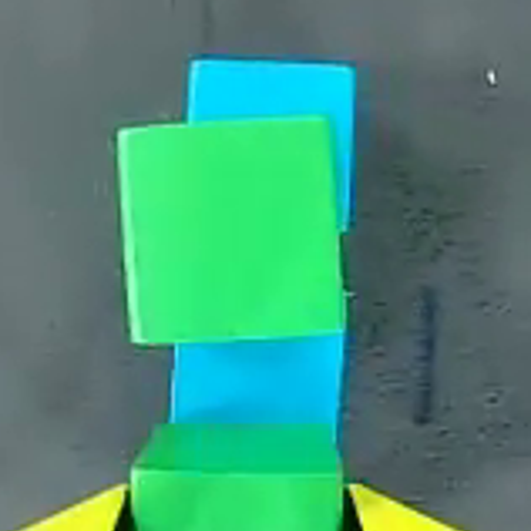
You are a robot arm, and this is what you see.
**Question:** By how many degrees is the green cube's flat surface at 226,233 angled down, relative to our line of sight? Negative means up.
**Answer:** 0

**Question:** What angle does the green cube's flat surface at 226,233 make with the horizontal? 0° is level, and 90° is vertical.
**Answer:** 1 degree.

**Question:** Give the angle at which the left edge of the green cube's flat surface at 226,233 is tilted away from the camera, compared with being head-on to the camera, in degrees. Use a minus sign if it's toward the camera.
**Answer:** 4

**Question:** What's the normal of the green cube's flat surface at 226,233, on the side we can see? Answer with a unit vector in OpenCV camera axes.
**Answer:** (-0.01, 0.05, -1.00)

